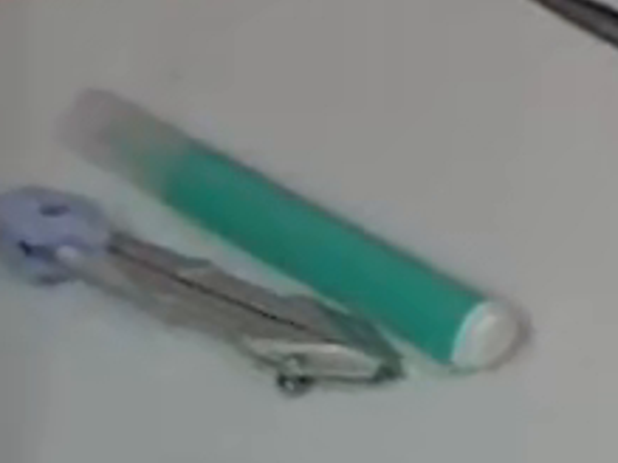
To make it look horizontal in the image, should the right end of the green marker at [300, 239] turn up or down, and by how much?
Turn it 30 degrees up
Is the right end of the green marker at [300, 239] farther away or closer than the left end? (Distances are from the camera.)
Closer
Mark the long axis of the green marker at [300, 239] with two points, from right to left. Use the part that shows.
[511, 359] and [71, 107]
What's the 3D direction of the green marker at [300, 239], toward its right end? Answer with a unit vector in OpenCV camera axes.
x=0.62, y=0.43, z=-0.66
